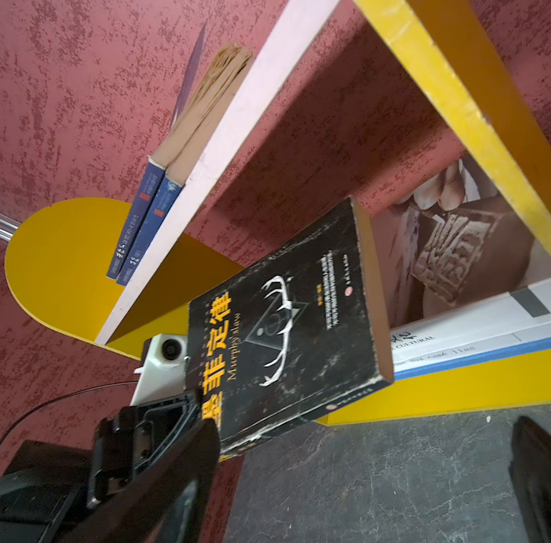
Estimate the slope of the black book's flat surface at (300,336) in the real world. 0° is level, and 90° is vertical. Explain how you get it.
Normal (right, down, forward): x=-0.73, y=-0.40, z=-0.56
Up: x=-0.82, y=-0.49, z=-0.30
Result: 16°
